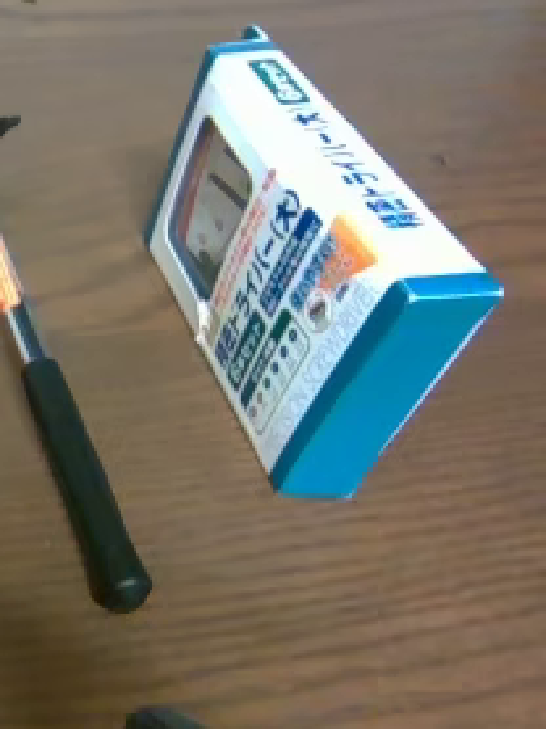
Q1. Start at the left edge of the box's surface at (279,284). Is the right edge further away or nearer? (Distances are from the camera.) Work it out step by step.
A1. Normal (right, down, forward): (-0.87, 0.04, -0.48)
Result: nearer

